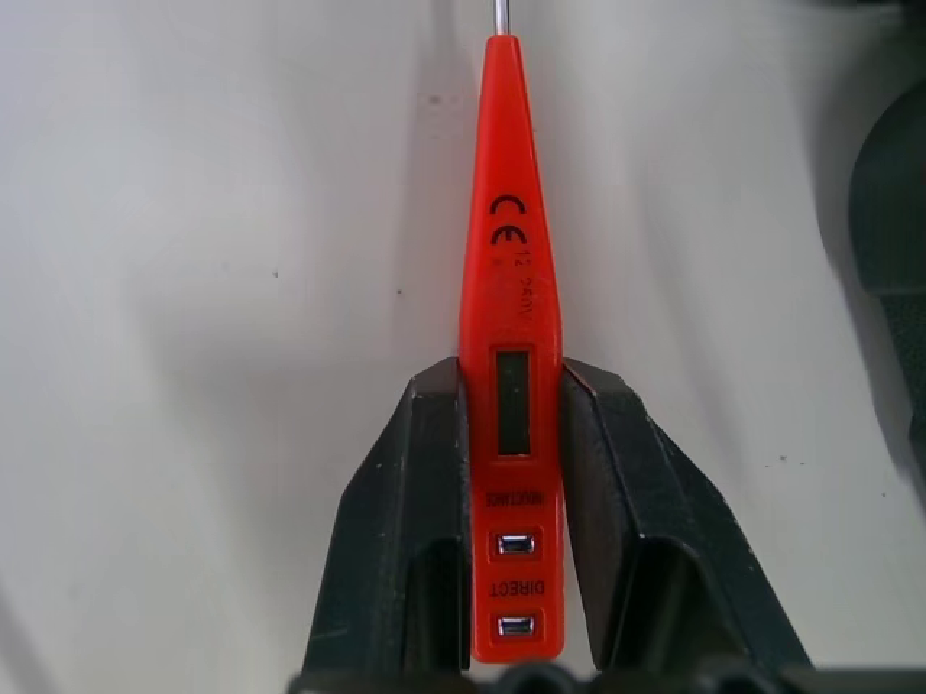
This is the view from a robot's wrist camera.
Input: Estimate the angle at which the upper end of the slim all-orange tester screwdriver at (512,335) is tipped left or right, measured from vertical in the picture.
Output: 1° left
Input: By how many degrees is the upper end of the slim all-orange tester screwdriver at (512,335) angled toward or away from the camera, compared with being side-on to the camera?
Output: 1° toward
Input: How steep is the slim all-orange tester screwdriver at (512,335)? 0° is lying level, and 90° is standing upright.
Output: 3°
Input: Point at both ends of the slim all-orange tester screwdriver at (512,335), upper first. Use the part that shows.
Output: (504,0) and (518,663)
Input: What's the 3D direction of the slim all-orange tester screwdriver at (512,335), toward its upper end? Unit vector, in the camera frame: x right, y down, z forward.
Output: [-0.02, -1.00, -0.03]
